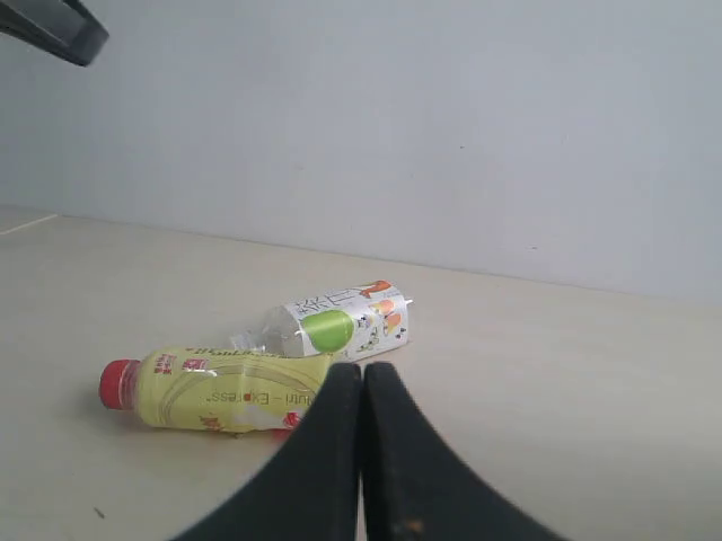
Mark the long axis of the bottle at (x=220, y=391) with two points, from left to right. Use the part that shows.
(x=99, y=391) and (x=330, y=391)
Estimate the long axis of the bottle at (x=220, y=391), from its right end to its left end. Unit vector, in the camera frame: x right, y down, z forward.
[-0.99, 0.03, 0.14]
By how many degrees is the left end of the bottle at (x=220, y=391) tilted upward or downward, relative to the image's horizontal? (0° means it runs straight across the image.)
0°.
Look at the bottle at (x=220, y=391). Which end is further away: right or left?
Left.
